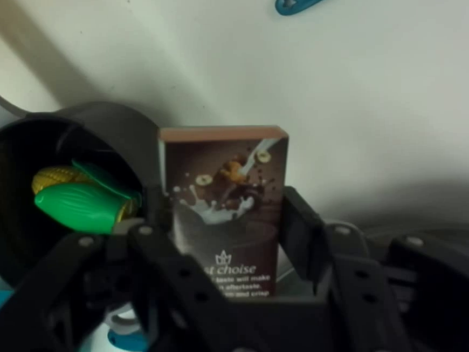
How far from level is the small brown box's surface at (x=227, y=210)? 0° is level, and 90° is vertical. 9 deg
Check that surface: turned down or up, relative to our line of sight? Down
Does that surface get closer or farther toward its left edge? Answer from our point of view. Closer
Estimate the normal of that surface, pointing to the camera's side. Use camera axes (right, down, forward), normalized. (0.17, 0.36, -0.92)
